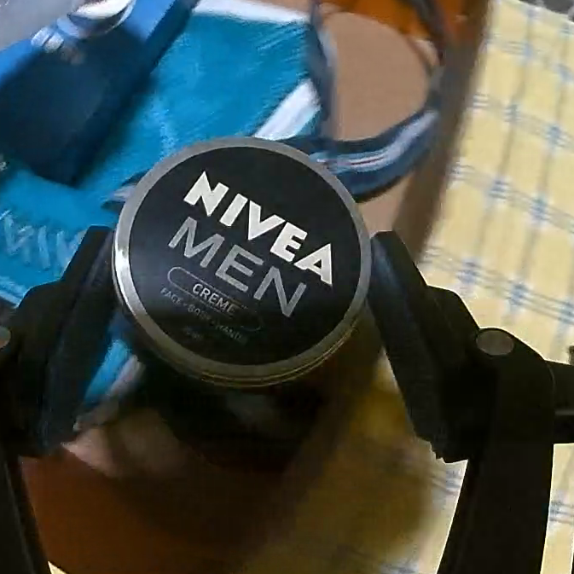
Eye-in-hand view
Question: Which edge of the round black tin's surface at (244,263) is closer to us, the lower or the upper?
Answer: The lower edge

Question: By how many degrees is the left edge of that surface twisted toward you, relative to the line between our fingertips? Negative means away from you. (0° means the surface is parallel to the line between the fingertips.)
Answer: 4

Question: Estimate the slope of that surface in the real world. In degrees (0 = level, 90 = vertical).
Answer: 7 degrees

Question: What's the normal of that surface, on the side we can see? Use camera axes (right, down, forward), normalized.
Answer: [0.15, -0.26, -0.95]

